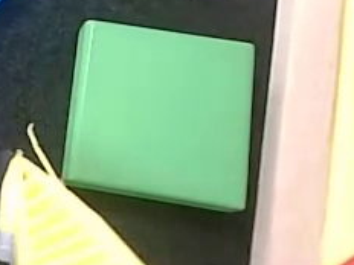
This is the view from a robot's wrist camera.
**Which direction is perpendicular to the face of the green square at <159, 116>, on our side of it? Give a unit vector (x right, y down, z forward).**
[0.30, -0.15, -0.94]

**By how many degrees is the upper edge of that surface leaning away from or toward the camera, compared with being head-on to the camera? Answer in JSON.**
{"direction": "away", "degrees": 10}

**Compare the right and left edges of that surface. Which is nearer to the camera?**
left

